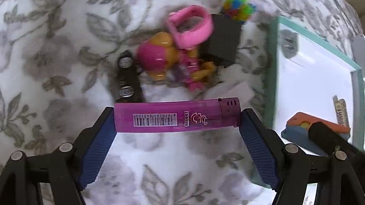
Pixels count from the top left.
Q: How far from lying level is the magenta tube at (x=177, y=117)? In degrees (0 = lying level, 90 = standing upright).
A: 8 degrees
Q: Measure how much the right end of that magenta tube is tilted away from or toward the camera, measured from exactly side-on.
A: away from the camera by 5 degrees
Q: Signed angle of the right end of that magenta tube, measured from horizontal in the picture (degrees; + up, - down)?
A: 4
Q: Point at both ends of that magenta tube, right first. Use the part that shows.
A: (x=240, y=110) and (x=114, y=119)
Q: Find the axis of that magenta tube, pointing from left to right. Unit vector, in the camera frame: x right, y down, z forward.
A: [0.99, -0.07, 0.11]
